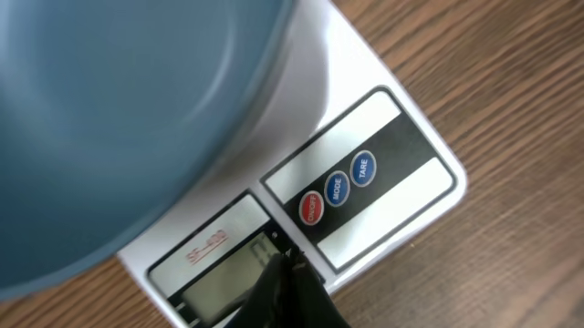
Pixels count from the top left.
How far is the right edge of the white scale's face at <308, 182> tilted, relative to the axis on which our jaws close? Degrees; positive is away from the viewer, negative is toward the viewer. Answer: -4
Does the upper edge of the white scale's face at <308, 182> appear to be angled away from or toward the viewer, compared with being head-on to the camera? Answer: Toward.
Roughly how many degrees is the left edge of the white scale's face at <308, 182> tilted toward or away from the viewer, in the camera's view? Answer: Away by 1 degree.
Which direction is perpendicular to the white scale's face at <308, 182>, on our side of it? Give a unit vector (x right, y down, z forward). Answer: x=-0.08, y=0.08, z=-0.99
